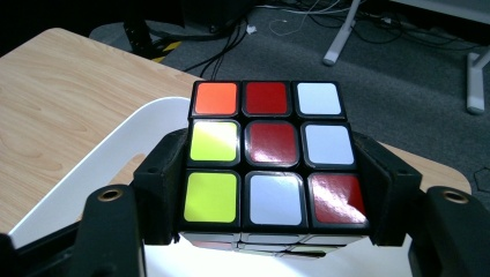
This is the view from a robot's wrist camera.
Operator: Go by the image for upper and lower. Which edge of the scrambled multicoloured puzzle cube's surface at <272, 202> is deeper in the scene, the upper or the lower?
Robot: the upper edge
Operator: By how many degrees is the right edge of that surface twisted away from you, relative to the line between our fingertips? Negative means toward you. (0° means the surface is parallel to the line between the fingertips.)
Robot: -1
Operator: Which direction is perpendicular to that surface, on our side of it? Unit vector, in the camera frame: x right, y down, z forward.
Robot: [-0.01, -0.49, -0.87]
